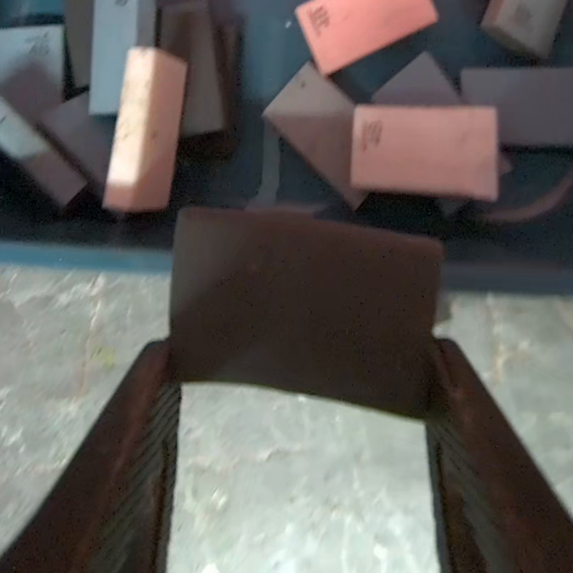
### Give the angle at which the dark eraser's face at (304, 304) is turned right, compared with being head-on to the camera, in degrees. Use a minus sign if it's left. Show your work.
Normal (right, down, forward): (-0.16, 0.28, -0.95)
Result: -8

